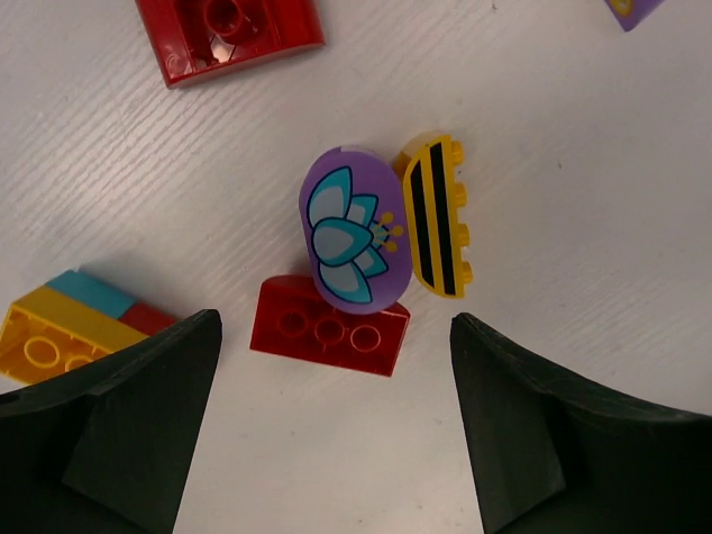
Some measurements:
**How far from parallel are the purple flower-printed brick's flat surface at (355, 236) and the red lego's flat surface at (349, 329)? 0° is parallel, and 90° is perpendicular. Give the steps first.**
Normal (right, down, forward): (0.04, 0.33, -0.94)
Other normal: (0.05, 0.34, -0.94)
Result: 1°

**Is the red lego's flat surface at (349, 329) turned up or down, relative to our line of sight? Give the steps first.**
Normal (right, down, forward): (0.05, 0.34, -0.94)
Result: Down

